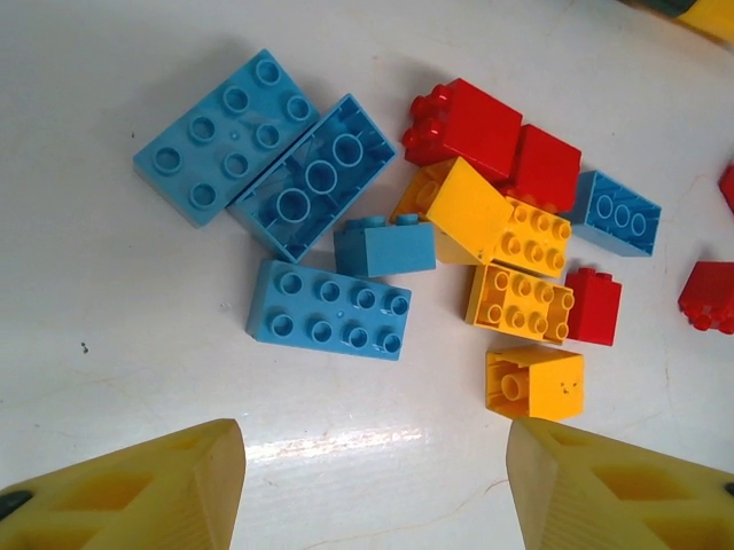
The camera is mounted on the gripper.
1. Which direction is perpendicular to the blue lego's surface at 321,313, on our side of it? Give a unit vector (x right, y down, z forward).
(0.46, 0.06, -0.89)
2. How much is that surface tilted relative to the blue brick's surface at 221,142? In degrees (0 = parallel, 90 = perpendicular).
1°
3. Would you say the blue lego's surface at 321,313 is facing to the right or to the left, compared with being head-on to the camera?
to the right
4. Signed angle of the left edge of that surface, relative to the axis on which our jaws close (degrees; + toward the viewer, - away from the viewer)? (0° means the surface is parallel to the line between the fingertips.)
28
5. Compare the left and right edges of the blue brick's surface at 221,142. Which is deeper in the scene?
the right edge
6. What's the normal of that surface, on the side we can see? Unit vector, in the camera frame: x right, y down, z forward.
(0.44, 0.05, -0.89)
